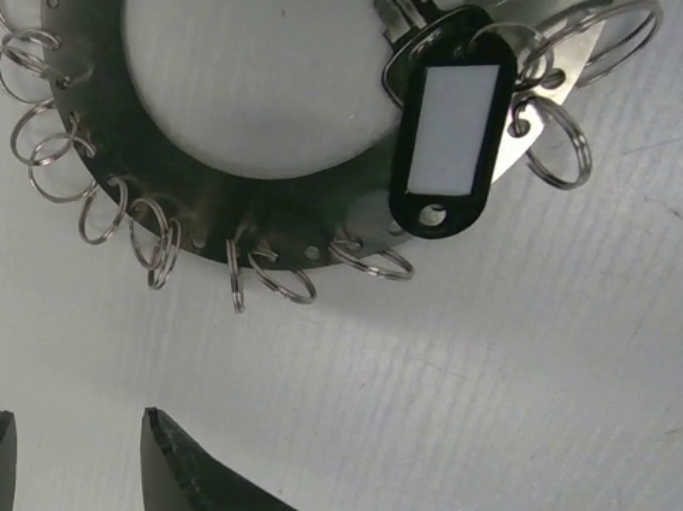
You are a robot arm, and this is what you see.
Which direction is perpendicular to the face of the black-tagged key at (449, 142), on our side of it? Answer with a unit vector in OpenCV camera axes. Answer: (-0.14, 0.30, -0.94)
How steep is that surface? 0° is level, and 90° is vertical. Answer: 4 deg
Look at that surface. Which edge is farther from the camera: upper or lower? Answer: lower
